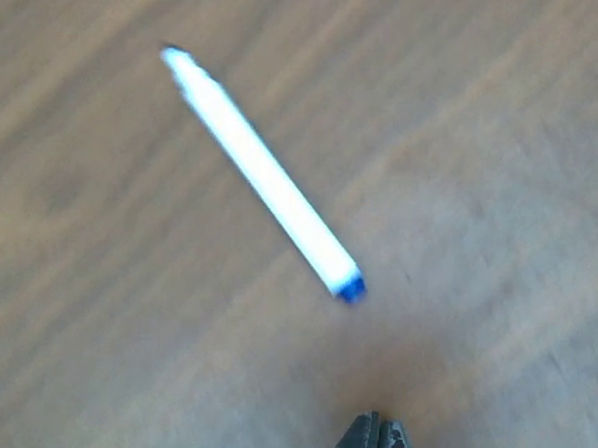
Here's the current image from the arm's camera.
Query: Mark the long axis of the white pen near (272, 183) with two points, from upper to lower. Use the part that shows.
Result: (168, 44) and (359, 300)
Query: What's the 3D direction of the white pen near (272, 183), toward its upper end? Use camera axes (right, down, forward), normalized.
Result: x=-0.57, y=-0.77, z=0.30
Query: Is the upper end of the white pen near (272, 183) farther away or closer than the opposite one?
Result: Farther away.
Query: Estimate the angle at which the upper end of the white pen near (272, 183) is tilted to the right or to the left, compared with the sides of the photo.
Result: To the left by 37 degrees.
